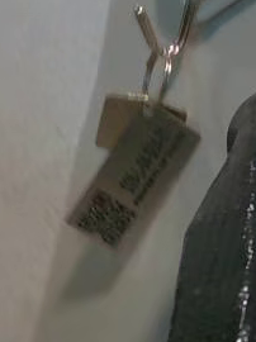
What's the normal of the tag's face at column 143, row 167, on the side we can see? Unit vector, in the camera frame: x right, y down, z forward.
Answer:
[-0.23, 0.51, -0.83]
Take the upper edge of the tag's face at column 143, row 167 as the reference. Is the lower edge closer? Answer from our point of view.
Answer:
No.
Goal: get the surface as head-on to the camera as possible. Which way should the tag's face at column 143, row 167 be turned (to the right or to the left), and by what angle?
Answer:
Turn it 14 degrees right.
